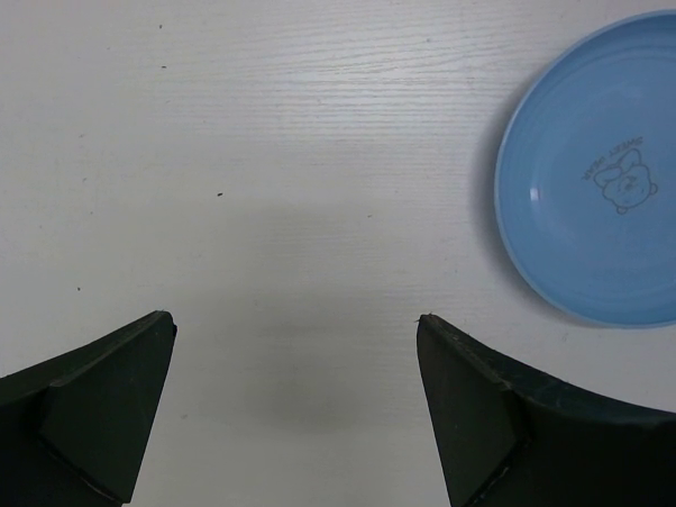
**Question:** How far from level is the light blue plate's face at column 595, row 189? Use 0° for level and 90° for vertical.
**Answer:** 2°

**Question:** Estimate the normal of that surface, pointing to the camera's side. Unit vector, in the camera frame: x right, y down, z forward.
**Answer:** [0.02, 0.13, -0.99]

